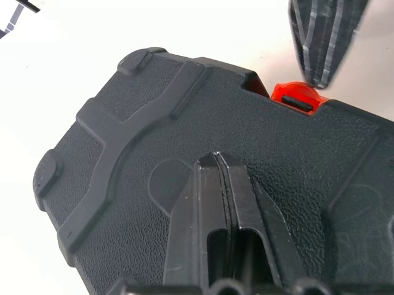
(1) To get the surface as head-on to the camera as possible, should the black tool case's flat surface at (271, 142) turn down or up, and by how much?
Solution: turn it down by 25 deg
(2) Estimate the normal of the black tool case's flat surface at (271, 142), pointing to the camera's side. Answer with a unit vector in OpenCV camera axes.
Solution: x=-0.38, y=-0.40, z=-0.83
